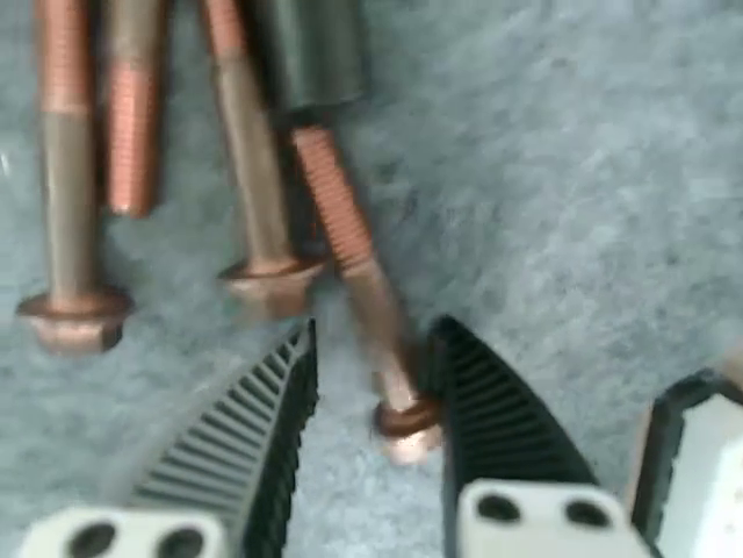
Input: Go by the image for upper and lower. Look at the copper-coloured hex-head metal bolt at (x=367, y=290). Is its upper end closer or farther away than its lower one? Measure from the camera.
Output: Closer
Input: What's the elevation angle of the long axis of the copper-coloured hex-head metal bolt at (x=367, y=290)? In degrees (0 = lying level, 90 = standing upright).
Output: 2 deg
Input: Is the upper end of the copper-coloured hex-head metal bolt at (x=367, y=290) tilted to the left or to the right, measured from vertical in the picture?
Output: To the left
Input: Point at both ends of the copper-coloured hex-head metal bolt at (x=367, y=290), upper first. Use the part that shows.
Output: (x=310, y=124) and (x=426, y=457)
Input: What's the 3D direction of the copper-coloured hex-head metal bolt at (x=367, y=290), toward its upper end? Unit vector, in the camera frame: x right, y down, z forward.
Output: x=-0.31, y=-0.90, z=-0.30
